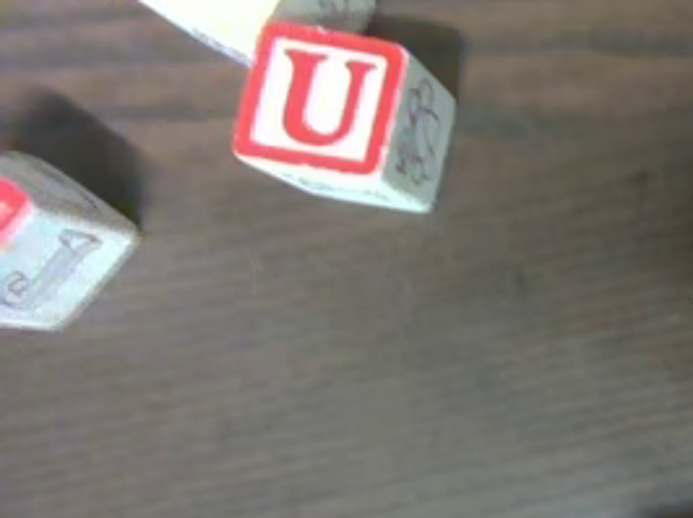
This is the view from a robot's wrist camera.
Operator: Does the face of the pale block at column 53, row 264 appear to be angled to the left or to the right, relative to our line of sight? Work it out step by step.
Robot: Normal (right, down, forward): (0.71, 0.56, -0.43)
Result: To the right.
